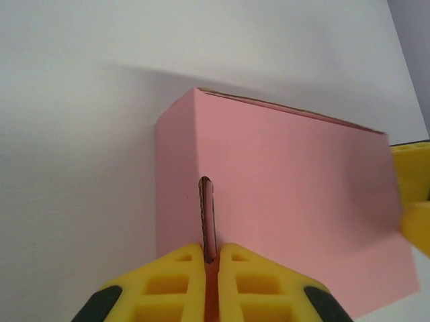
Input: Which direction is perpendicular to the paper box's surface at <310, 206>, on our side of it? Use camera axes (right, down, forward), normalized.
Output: [0.53, -0.21, -0.82]
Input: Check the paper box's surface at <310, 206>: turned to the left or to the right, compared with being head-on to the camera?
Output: Right
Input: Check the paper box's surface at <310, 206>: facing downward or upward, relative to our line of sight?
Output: Up
